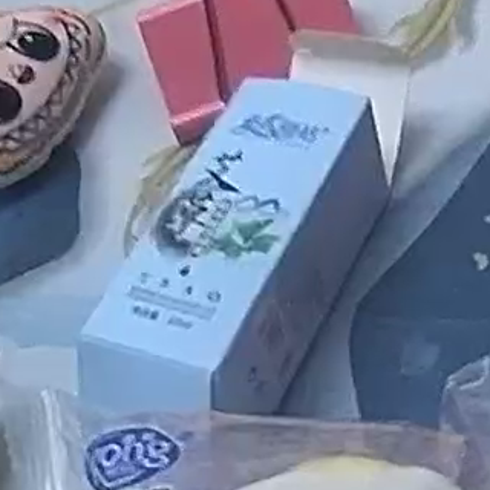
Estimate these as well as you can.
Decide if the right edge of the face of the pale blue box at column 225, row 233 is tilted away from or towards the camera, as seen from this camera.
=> Towards
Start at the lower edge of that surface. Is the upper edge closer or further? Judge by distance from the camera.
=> Further
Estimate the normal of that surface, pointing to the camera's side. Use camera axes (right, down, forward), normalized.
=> (-0.26, -0.62, -0.74)
